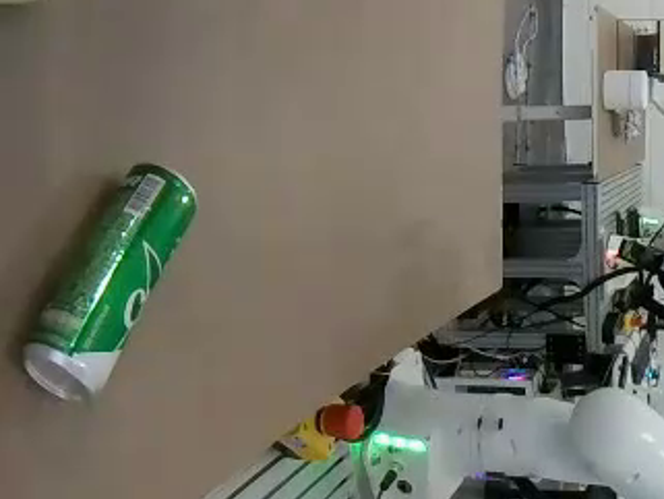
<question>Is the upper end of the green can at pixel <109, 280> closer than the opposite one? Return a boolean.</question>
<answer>false</answer>
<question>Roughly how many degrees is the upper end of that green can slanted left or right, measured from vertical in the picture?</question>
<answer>right by 28 degrees</answer>
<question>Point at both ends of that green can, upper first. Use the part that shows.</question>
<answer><174, 171> and <53, 394></answer>
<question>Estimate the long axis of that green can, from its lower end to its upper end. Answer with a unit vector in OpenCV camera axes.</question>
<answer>(0.34, -0.75, 0.56)</answer>
